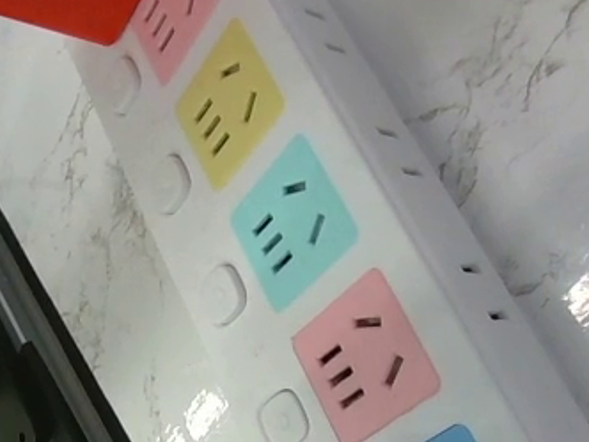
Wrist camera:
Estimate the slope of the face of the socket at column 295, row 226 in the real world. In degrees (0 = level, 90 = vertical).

1 degree.

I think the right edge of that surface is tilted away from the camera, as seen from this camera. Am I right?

No.

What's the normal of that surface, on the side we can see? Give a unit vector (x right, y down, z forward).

x=-0.66, y=-0.08, z=-0.75

